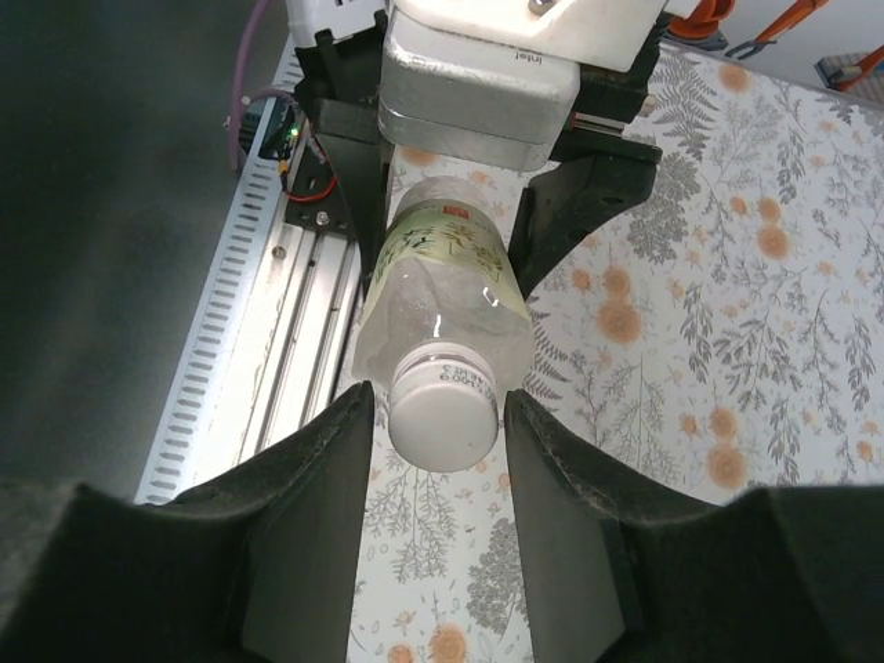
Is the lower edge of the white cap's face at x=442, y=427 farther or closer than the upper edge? farther
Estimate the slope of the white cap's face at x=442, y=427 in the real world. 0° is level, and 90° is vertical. 42°
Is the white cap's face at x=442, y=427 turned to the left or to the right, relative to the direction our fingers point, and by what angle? 0°
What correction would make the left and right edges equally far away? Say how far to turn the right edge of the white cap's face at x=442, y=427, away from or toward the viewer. 0°
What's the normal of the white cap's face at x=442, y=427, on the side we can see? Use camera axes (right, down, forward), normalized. [0.00, 0.44, -0.90]
